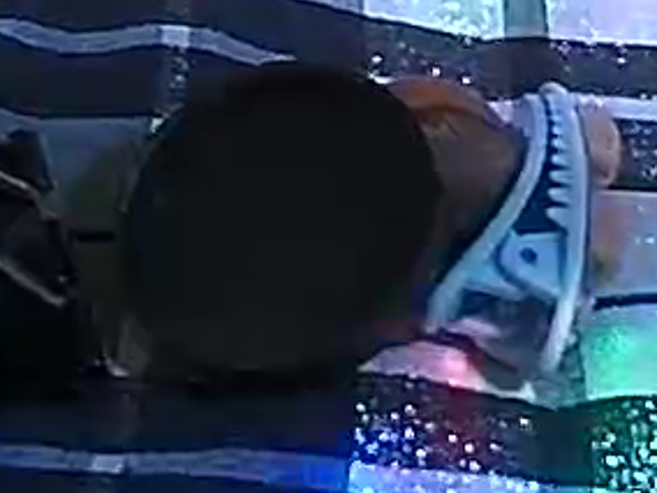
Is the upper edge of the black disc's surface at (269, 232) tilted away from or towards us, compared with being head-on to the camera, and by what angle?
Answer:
Away from us by 20°
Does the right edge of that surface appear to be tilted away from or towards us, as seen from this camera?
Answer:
Towards us
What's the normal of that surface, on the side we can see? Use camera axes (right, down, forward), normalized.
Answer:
[-0.17, -0.33, -0.93]
